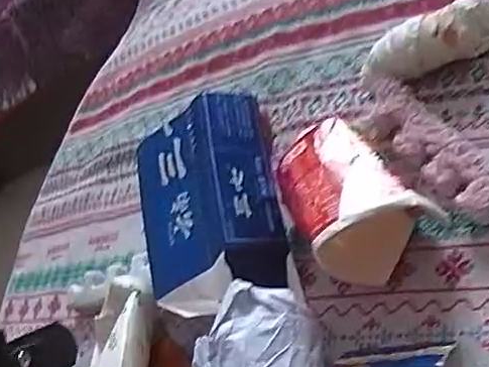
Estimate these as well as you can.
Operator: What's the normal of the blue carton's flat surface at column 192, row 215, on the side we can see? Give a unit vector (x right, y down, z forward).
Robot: x=-0.66, y=-0.34, z=-0.67
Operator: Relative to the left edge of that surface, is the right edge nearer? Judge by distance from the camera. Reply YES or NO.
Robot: YES
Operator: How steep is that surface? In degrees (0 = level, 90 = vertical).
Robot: 8 deg
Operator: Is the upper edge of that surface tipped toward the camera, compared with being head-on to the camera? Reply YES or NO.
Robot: NO
